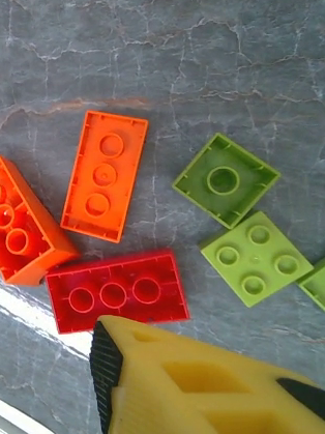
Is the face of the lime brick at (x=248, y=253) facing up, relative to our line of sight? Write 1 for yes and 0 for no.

0

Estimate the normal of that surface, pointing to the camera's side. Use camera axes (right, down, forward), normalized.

x=-0.01, y=0.09, z=-1.00

